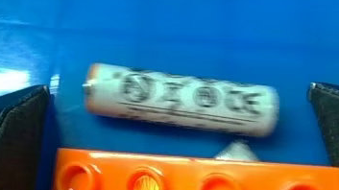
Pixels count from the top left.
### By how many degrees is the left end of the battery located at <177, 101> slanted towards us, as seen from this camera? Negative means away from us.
8

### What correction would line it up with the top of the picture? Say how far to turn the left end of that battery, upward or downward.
Turn it 9 deg down.

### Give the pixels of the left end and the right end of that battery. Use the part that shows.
<82, 86> and <278, 116>

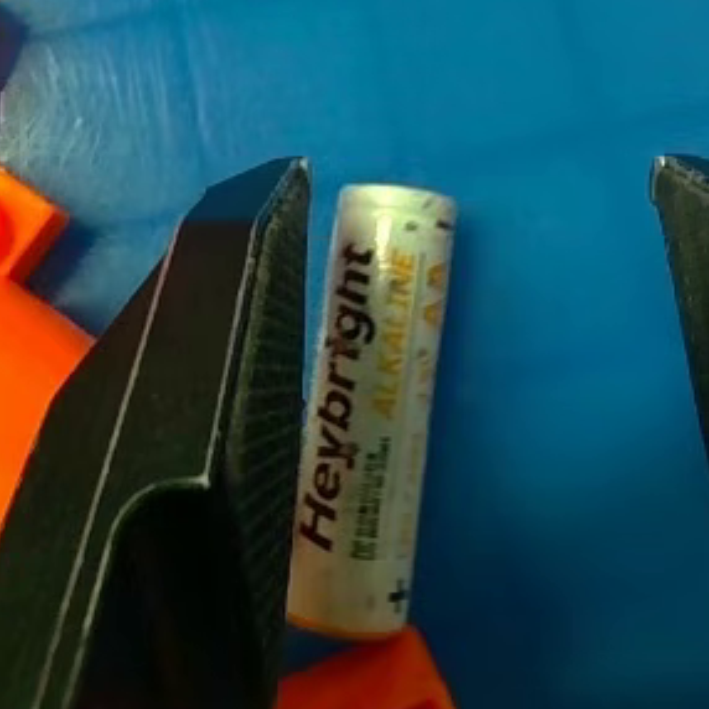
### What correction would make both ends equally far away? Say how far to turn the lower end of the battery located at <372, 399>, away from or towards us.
Turn it 4 deg towards us.

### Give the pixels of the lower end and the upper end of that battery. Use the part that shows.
<339, 637> and <400, 186>

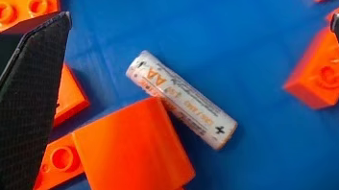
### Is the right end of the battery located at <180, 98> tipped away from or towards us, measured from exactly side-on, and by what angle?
3 deg away.

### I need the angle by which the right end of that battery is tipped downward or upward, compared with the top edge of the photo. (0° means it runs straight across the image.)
39 deg down.

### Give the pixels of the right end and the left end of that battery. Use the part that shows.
<230, 138> and <134, 59>

